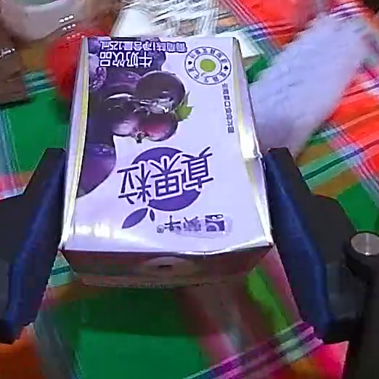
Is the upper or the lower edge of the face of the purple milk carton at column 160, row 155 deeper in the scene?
upper
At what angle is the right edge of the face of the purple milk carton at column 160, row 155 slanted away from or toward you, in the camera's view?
3 degrees away
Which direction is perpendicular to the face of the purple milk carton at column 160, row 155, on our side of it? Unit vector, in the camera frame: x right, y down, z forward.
x=0.10, y=-0.50, z=-0.86
